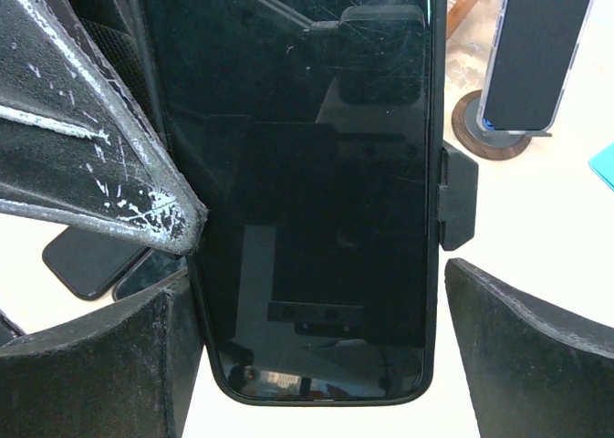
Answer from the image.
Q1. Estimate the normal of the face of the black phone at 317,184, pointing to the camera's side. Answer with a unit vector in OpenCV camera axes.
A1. [-0.13, 0.41, -0.90]

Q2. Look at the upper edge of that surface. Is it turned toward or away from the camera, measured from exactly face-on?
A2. toward the camera

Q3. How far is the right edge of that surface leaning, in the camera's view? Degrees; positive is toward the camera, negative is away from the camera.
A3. 7

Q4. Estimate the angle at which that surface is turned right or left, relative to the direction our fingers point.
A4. 4 deg left

